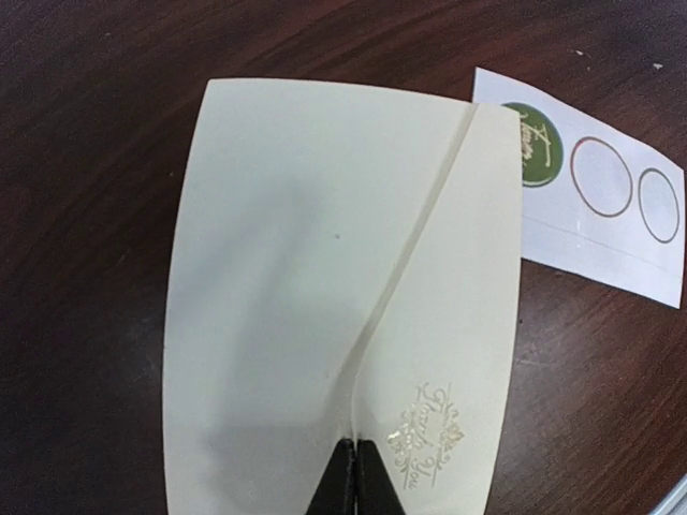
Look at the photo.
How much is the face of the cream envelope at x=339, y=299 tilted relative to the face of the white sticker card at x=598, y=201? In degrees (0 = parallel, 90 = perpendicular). 1°
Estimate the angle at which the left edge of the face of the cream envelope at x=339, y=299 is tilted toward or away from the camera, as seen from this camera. 0°
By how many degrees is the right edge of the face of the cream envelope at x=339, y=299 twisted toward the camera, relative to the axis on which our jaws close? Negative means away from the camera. -2
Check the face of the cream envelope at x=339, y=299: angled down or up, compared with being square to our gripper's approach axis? up
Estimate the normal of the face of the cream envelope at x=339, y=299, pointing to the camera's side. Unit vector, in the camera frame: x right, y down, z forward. x=0.00, y=-0.12, z=-0.99
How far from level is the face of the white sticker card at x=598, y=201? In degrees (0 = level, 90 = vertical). 0°
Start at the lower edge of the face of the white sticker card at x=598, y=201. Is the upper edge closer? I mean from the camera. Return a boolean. false
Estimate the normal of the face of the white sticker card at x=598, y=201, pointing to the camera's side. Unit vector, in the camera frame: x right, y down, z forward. x=0.01, y=-0.11, z=-0.99
